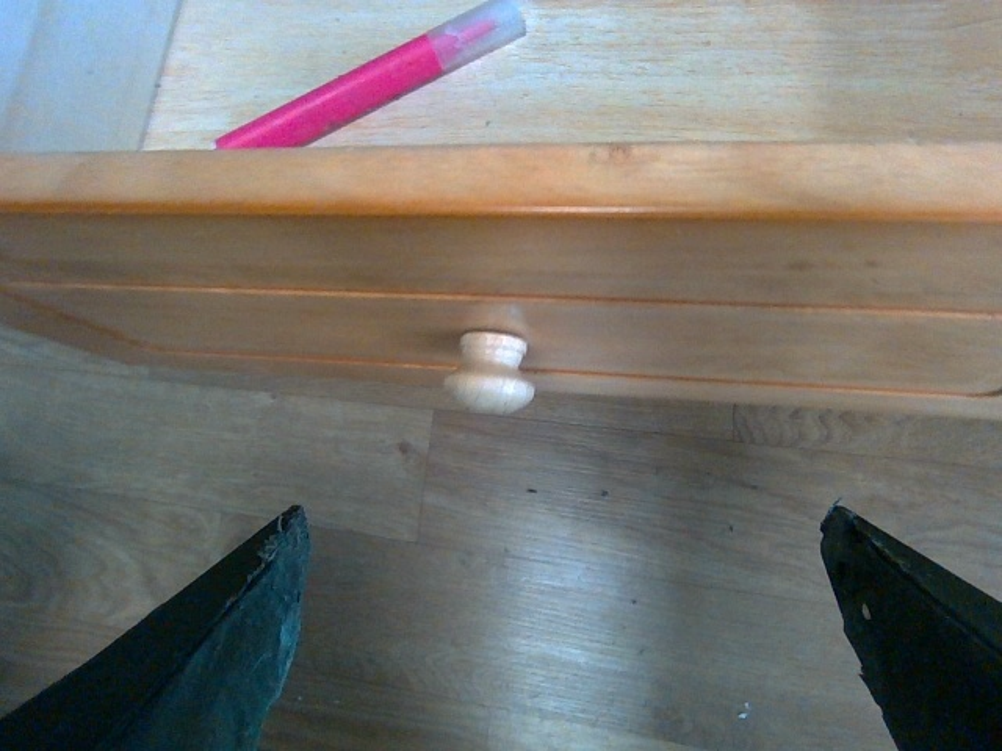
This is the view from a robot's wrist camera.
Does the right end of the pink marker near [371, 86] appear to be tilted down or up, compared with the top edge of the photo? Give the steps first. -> Ends: right [521, 15]; left [223, 157]
Result: Up
